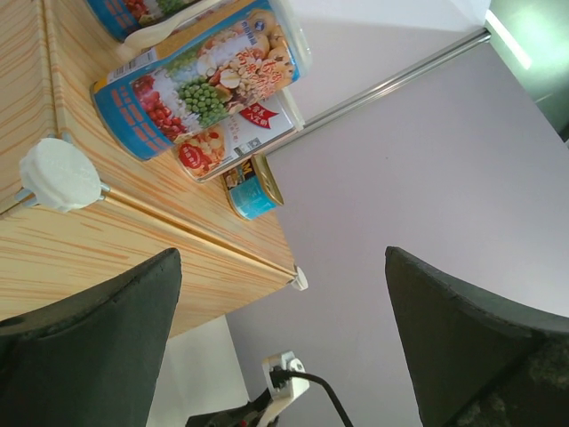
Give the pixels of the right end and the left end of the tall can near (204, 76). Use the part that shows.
(301, 29) and (106, 126)
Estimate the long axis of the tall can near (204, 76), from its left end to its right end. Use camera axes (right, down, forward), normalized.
[0.91, -0.41, -0.08]
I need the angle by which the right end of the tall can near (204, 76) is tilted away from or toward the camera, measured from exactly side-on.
toward by 7°
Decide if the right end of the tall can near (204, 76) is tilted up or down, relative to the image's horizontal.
up
